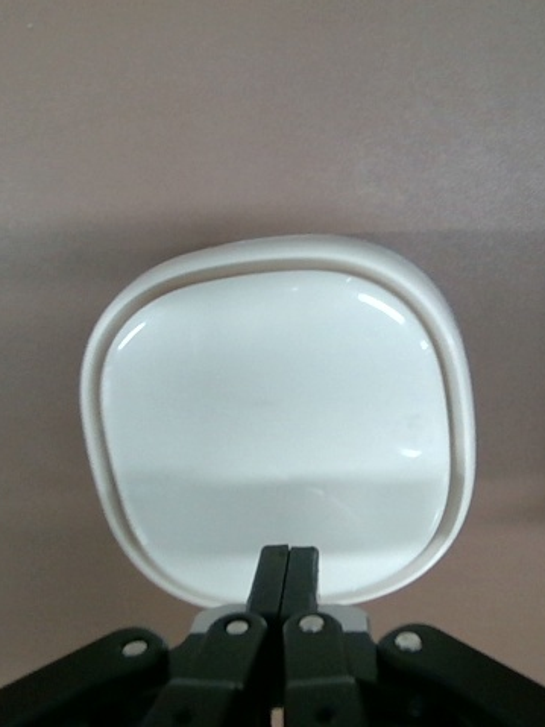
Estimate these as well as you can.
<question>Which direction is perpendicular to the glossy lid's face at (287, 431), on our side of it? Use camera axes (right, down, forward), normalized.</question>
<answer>(-0.12, 0.23, -0.97)</answer>
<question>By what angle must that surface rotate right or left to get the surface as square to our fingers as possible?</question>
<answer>turn it 1 deg right</answer>
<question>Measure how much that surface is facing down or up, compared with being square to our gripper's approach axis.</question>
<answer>6 deg down</answer>
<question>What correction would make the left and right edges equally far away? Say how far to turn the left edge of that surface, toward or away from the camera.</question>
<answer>turn it 5 deg toward the camera</answer>
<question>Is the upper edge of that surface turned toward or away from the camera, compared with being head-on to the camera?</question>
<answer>toward</answer>
